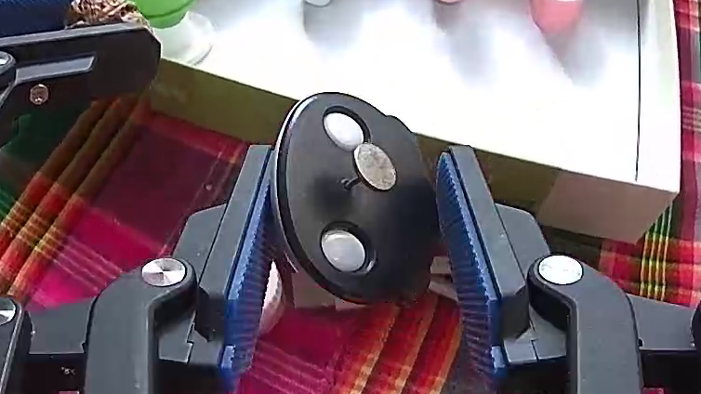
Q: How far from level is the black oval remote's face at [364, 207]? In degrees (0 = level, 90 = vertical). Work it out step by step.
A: Normal (right, down, forward): [0.46, -0.30, -0.84]
Up: [-0.03, -0.47, -0.88]
Result: 30°
